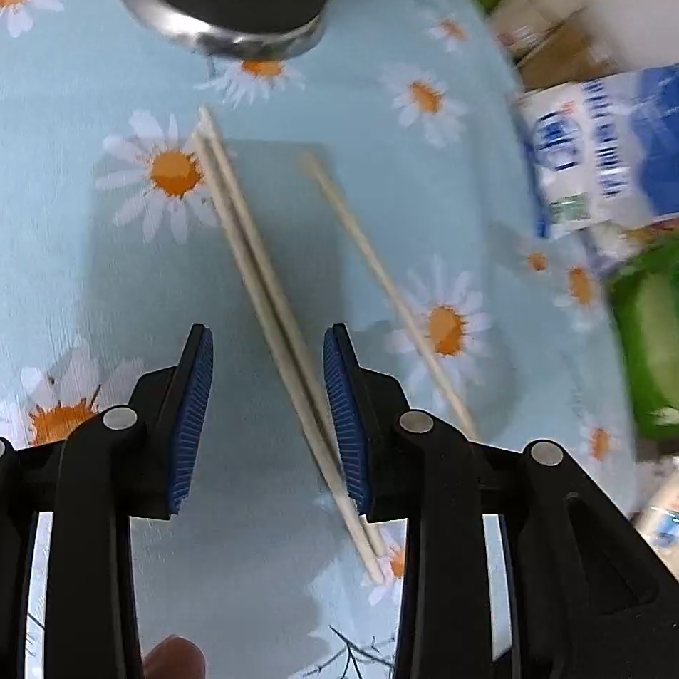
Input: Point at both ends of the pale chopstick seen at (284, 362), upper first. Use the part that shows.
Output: (195, 132) and (379, 584)
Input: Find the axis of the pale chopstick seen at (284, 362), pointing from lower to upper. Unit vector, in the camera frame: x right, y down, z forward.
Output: [-0.38, -0.92, -0.05]
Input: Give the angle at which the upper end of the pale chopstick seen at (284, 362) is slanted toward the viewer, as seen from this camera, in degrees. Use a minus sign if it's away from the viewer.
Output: 4
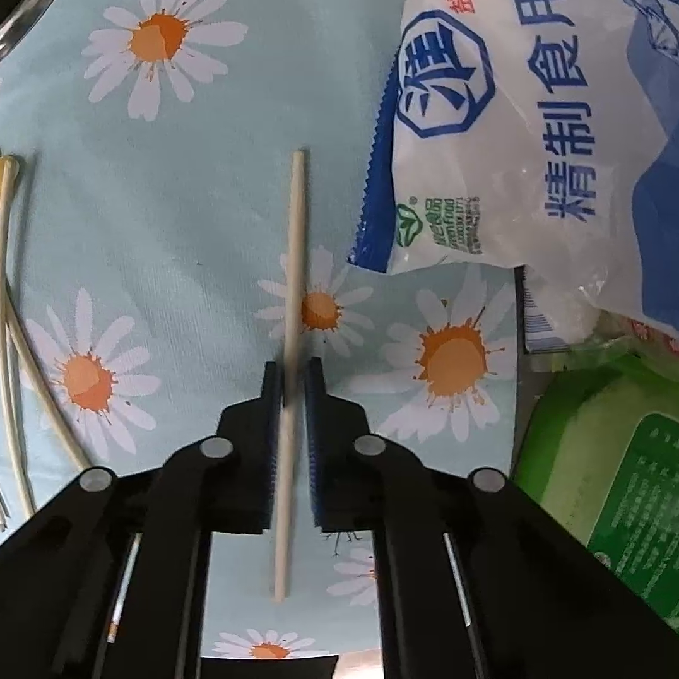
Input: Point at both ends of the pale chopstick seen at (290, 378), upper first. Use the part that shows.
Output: (300, 150) and (279, 601)
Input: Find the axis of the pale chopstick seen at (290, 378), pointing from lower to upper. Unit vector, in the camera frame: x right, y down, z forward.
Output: [0.06, -0.97, -0.23]
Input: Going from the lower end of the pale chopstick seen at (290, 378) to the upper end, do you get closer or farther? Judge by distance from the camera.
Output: Closer
